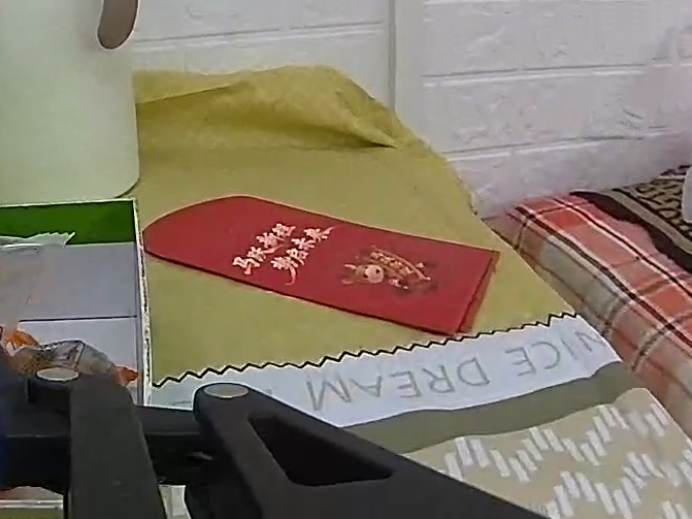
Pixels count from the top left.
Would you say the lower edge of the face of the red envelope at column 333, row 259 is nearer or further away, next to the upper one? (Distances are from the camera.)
Nearer.

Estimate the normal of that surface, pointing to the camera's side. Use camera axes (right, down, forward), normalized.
x=0.06, y=-0.88, z=-0.47

